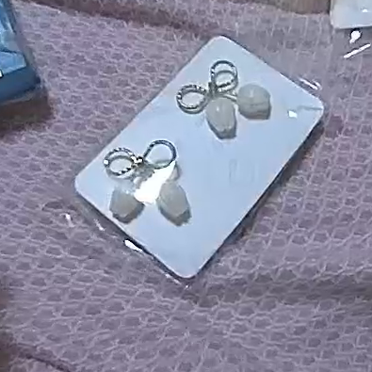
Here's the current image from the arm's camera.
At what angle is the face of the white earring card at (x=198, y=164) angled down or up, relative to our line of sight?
20° up.
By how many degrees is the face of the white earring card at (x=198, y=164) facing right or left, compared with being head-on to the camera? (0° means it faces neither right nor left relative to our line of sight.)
8° right.
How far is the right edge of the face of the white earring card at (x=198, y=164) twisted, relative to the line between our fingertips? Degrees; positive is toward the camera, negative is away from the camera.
-4
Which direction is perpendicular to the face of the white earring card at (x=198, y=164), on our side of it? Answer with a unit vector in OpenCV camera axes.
(0.11, -0.30, -0.95)
